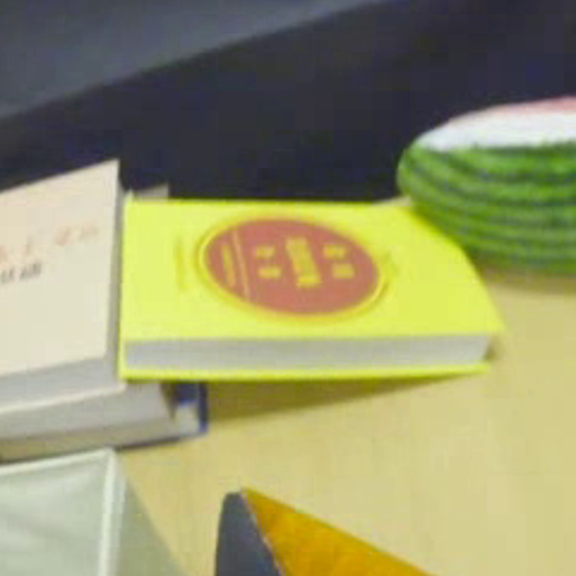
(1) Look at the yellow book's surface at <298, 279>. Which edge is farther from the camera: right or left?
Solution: Right.
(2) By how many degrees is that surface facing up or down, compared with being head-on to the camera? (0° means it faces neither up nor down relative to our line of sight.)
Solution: Up by 49 deg.
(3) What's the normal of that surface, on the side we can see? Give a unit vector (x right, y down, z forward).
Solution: (0.16, -0.73, -0.66)
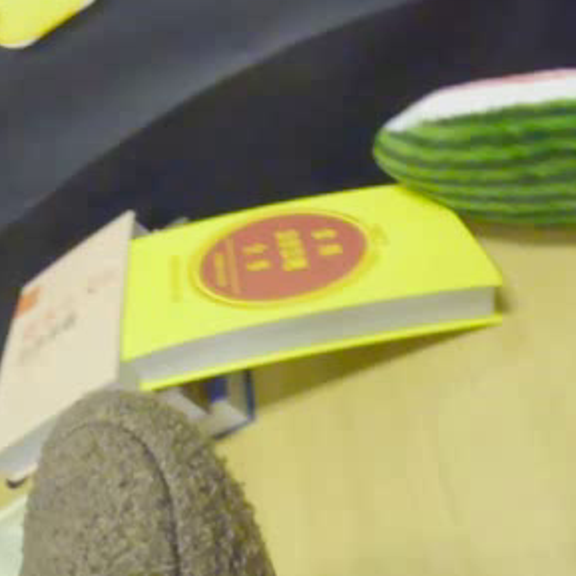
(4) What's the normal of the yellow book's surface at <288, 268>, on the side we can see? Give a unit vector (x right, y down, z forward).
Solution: (-0.23, -0.77, -0.59)
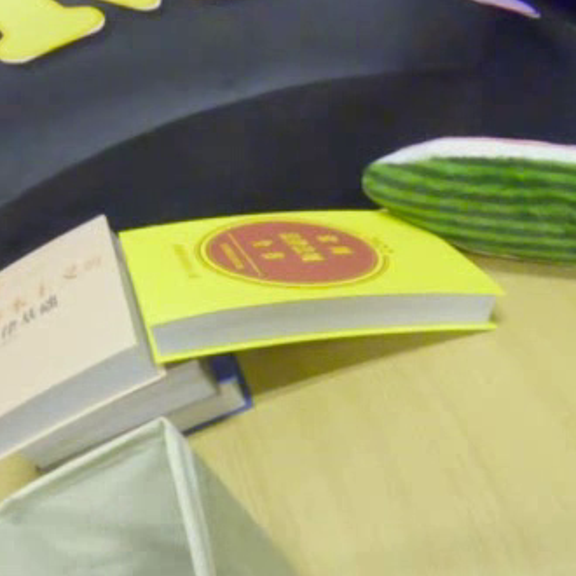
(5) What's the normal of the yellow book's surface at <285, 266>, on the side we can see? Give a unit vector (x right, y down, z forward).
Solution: (0.01, -0.86, -0.52)
